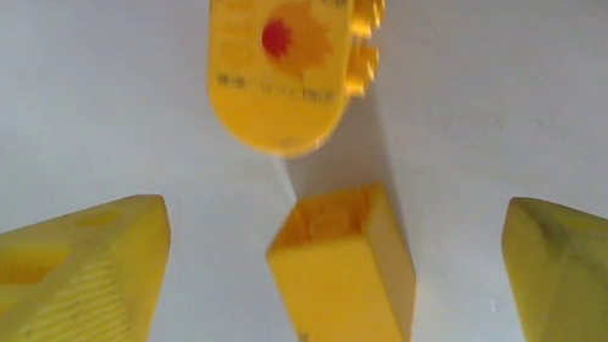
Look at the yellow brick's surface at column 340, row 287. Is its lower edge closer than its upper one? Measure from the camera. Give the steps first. Normal (right, down, forward): (-0.32, 0.39, -0.86)
Result: no
